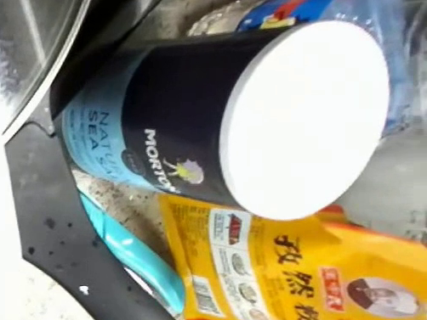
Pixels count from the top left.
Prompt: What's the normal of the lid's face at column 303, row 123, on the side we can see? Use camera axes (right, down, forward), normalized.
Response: x=0.63, y=0.13, z=-0.76

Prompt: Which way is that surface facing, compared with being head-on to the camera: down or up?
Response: down

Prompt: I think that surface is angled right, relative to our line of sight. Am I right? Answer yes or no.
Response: yes

